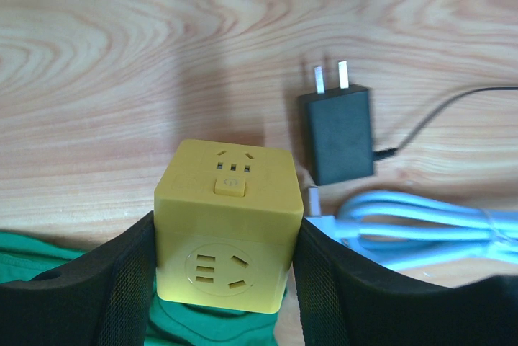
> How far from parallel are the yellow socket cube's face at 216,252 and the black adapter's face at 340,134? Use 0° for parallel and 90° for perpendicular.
5°
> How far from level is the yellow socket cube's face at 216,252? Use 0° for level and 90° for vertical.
5°
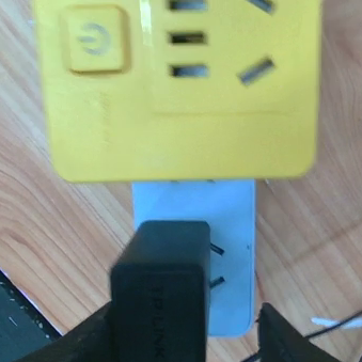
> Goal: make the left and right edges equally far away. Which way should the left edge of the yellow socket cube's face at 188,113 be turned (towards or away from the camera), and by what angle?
turn it 3° towards the camera
